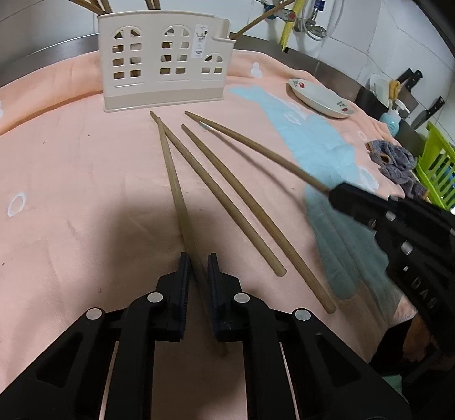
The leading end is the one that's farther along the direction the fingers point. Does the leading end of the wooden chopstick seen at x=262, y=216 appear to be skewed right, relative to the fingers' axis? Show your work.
Ends: upper x=182, y=125; lower x=332, y=313
Axis, lower to upper (right, down, forward): (-0.56, -0.74, 0.38)
Fingers: (-0.15, -0.27, 0.95)
Result: no

